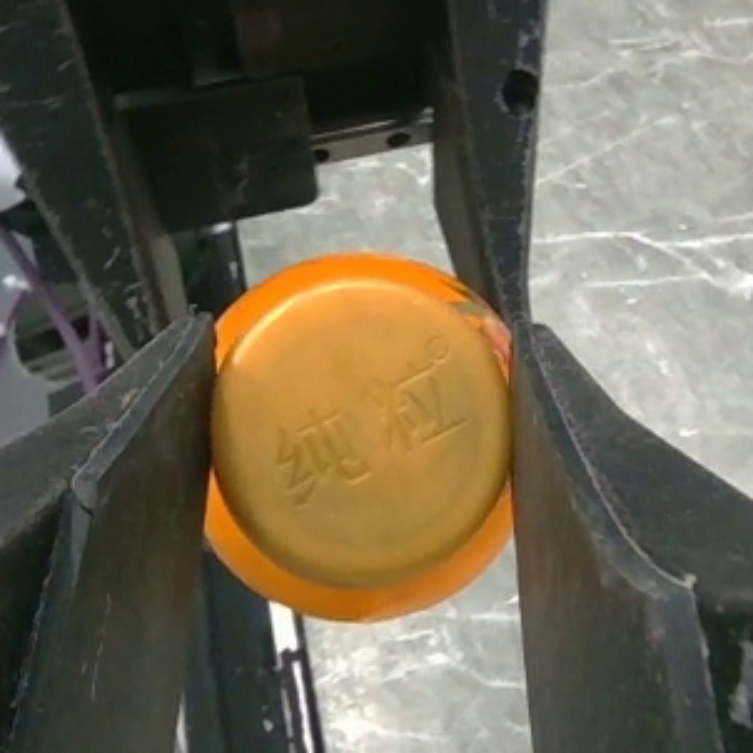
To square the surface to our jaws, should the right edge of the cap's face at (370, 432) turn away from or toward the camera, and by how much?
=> Turn it 3° toward the camera.
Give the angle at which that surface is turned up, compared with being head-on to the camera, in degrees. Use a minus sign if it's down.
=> -3
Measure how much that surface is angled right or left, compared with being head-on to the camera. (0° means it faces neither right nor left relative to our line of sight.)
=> 1° right.
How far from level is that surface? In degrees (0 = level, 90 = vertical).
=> 30°.
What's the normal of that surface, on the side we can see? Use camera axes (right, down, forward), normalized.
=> x=0.02, y=0.01, z=-1.00
